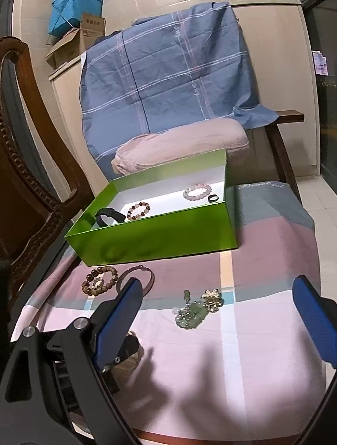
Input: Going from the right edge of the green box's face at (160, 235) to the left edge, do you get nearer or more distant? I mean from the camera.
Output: More distant.
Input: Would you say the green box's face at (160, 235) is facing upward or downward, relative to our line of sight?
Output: Downward.
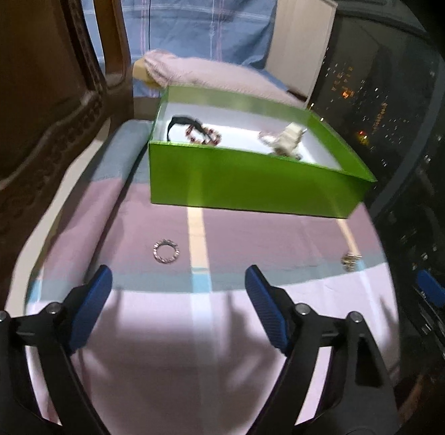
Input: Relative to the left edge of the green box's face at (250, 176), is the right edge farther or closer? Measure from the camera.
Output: Farther.
